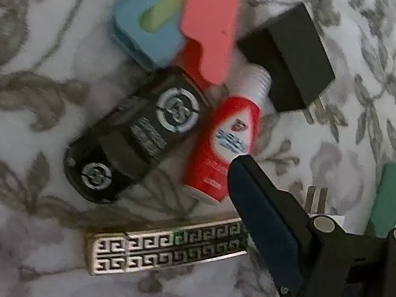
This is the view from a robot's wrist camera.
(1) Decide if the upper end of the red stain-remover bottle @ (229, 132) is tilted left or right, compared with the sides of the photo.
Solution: Right.
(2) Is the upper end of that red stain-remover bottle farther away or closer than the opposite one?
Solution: Farther away.
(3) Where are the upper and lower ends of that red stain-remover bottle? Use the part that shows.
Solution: (263, 68) and (190, 194)
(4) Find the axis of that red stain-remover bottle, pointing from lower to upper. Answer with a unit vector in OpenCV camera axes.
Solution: [0.52, -0.81, 0.29]
